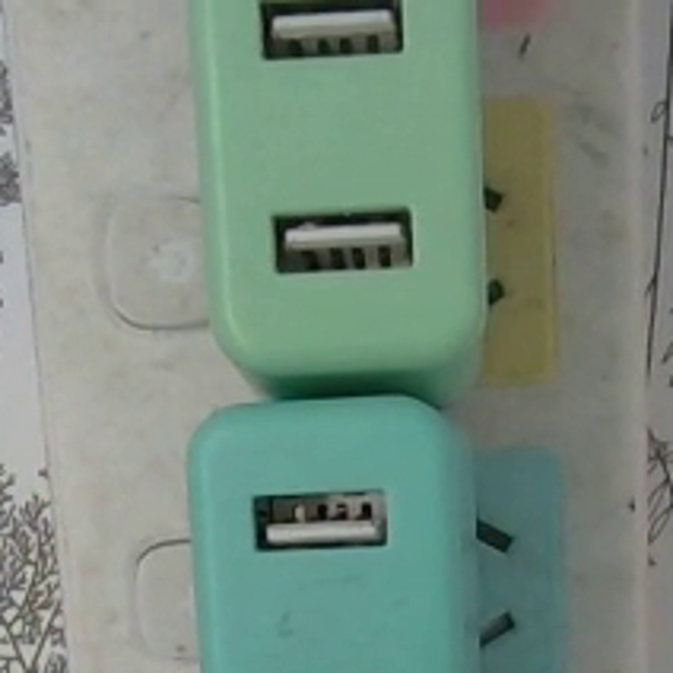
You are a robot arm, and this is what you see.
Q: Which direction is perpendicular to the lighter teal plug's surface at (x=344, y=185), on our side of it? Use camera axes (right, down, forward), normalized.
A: [-0.12, -0.14, -0.98]
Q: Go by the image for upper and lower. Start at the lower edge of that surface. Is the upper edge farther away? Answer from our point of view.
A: Yes.
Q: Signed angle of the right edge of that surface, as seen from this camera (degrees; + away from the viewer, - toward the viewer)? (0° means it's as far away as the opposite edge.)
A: -7
